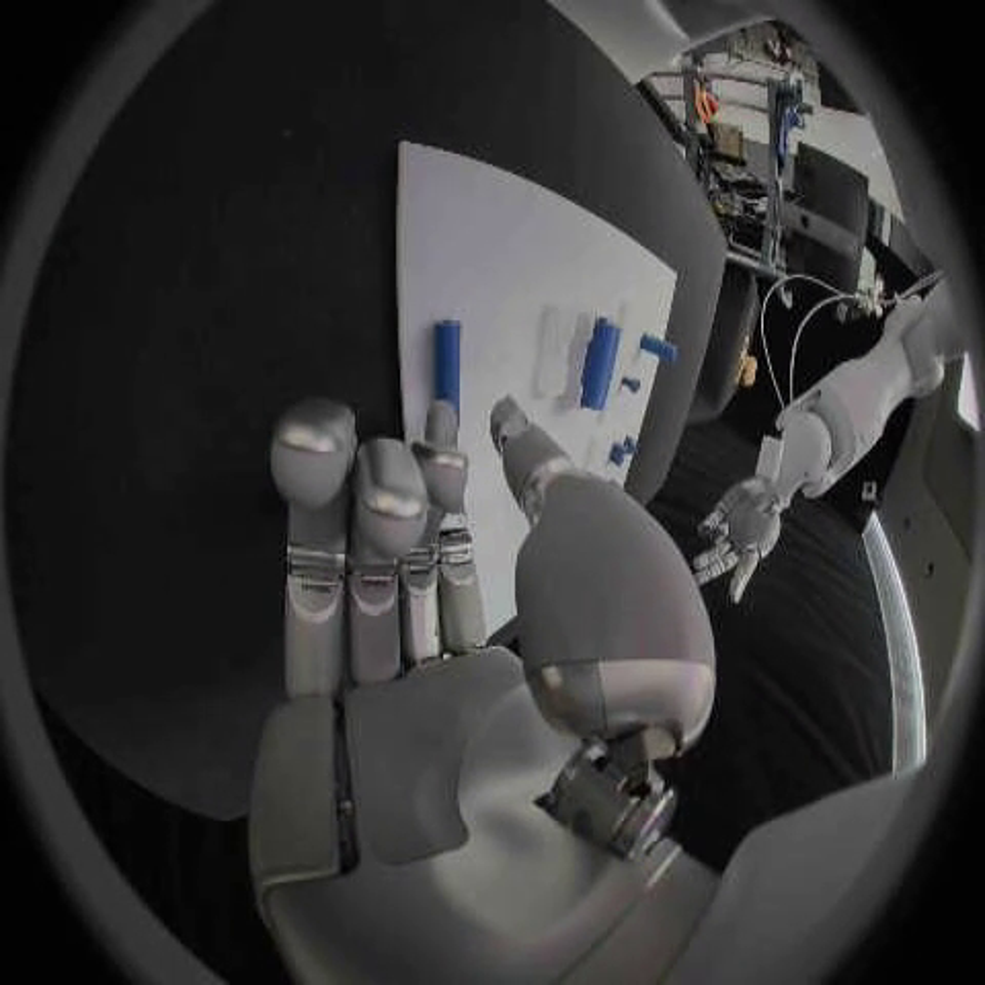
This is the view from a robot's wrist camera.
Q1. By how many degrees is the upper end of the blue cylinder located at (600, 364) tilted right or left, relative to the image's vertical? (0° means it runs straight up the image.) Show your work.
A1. Ends: upper (609, 320); lower (590, 408)
Result: right by 12 degrees

